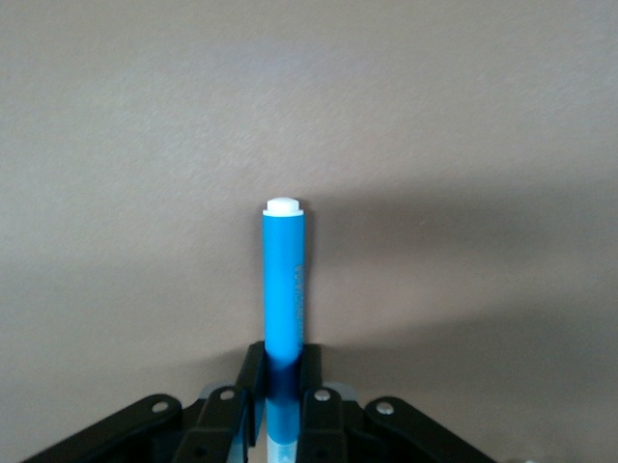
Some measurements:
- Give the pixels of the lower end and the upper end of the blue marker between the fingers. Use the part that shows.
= column 282, row 462 and column 284, row 198
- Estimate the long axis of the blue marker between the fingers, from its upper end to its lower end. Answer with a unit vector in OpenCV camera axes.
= [-0.02, 0.99, 0.17]
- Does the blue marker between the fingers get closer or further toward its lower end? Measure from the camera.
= Further
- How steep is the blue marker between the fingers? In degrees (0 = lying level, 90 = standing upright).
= 2 degrees
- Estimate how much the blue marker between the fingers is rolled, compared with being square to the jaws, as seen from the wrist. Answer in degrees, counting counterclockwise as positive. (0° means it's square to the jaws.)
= -2
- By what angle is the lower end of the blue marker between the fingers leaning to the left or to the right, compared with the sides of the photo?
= 0 degrees
